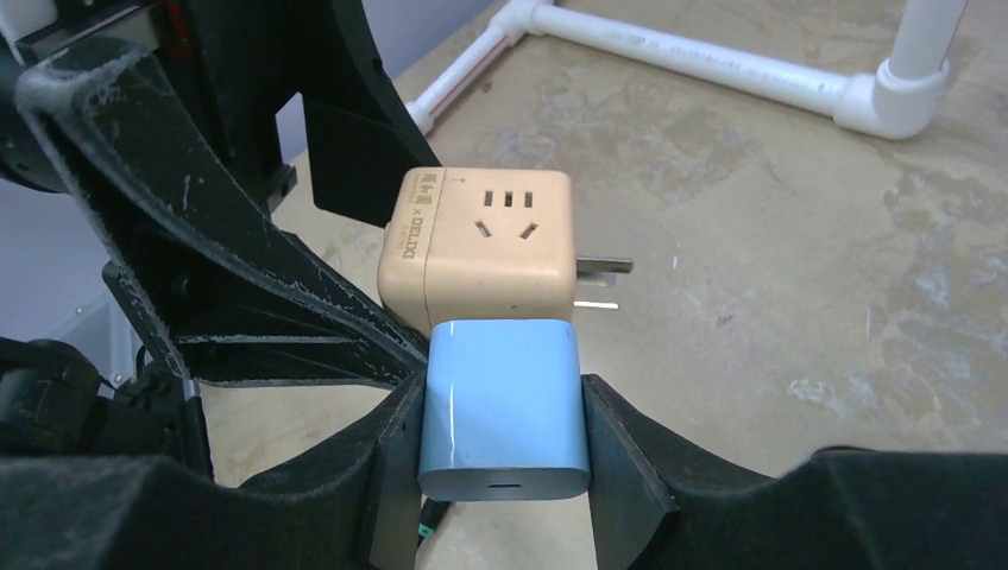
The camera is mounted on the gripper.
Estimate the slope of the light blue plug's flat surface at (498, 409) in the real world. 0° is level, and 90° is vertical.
21 degrees
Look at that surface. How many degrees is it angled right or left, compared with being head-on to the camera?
4 degrees left
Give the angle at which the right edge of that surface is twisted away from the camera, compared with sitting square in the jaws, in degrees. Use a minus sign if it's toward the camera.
-2
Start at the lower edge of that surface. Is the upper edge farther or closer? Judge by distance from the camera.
farther
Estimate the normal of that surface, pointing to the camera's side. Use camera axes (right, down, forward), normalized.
(-0.05, -0.63, -0.77)
